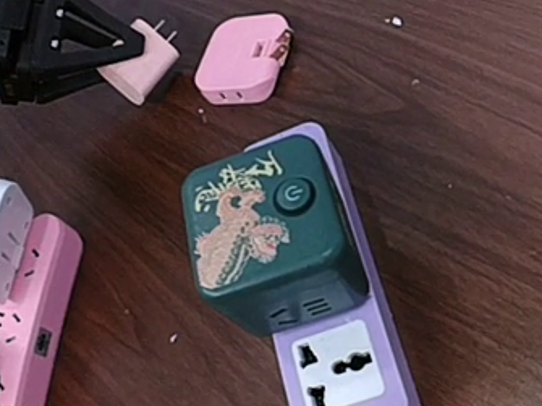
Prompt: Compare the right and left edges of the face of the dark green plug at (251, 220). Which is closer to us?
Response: the right edge

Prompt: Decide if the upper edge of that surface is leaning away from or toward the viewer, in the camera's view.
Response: away from the viewer

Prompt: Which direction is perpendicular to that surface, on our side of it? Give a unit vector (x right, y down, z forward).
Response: [-0.29, -0.44, -0.85]

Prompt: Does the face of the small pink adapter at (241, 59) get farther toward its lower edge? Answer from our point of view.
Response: no

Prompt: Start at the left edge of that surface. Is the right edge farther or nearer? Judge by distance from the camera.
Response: nearer

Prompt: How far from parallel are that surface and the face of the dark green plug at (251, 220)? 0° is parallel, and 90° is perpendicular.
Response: 5 deg

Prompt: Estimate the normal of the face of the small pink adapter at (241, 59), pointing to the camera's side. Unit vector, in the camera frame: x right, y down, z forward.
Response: [-0.37, -0.44, -0.82]

